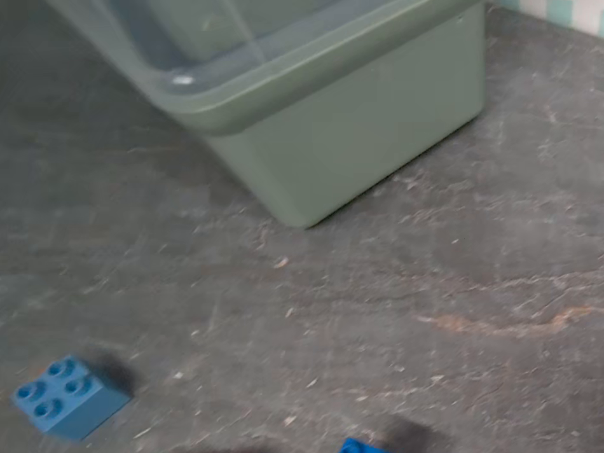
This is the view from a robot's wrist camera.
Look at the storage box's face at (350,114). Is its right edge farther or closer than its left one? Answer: Farther.
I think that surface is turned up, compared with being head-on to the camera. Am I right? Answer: No.
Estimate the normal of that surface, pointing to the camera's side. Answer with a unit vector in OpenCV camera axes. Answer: [0.52, 0.59, -0.62]
